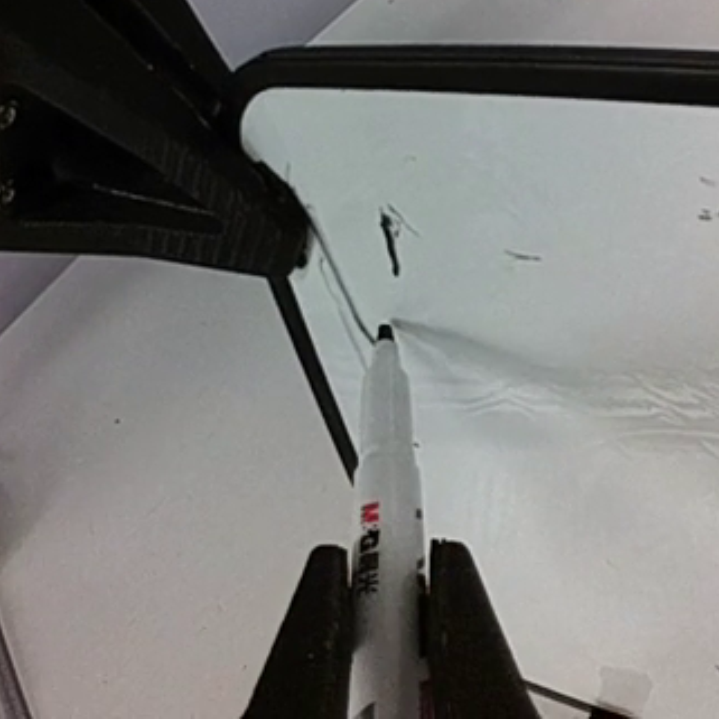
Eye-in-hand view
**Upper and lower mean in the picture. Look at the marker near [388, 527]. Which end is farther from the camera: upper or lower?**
the upper end

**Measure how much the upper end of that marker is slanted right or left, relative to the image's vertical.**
left by 1 deg

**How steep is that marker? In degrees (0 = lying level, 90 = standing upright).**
22 deg

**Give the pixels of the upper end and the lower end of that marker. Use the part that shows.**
[386, 337] and [390, 718]

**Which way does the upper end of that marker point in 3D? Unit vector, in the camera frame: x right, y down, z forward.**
(0.03, -0.60, 0.80)

